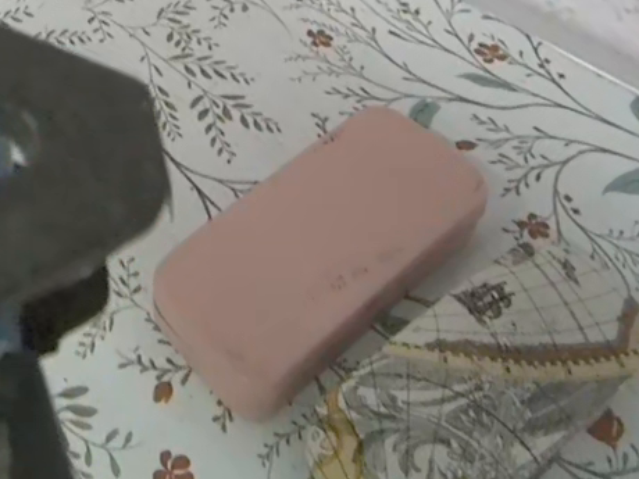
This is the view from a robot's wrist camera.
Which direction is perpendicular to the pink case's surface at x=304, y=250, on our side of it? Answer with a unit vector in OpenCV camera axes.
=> (0.12, -0.59, -0.80)
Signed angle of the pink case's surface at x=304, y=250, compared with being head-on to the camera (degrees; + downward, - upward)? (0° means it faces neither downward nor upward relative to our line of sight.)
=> -36
